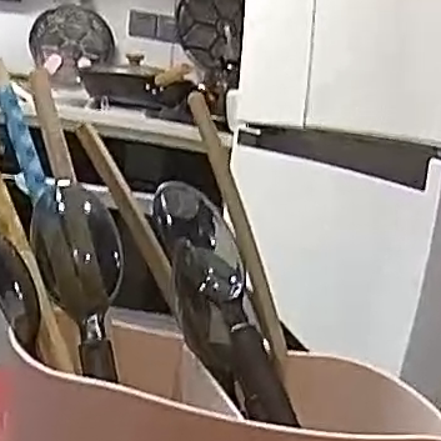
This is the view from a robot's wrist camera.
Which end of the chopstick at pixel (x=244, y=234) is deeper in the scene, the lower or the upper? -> Upper.
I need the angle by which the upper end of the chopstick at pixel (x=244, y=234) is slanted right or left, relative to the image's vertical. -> 18° left.
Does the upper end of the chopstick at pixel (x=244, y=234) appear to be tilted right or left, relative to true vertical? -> Left.
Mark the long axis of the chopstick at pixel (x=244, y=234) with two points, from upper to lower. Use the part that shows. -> (x=191, y=90) and (x=285, y=382)
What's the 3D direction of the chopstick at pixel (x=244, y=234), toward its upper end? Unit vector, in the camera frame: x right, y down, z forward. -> x=-0.26, y=-0.91, z=0.32
